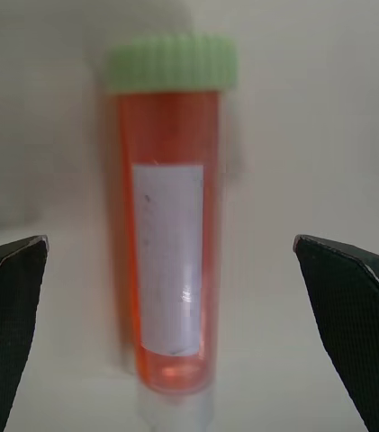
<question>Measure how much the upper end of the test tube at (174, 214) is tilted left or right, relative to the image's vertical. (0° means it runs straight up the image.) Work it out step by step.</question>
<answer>Ends: upper (167, 35); lower (179, 393)
Result: 2° left.</answer>
